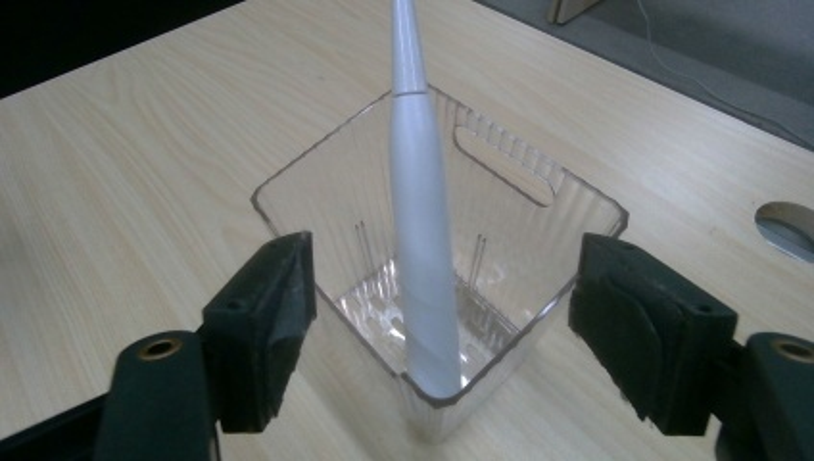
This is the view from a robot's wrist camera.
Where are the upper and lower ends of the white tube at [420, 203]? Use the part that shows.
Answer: [402, 0] and [437, 397]
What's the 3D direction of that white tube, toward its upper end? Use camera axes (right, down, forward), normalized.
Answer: (-0.09, -0.99, -0.14)
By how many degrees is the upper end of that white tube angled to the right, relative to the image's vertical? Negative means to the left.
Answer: -5
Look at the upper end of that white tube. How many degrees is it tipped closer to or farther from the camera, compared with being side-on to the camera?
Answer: 6° closer
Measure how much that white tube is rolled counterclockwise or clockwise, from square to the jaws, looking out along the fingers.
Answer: 6° CCW
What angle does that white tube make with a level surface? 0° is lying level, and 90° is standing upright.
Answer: 43°
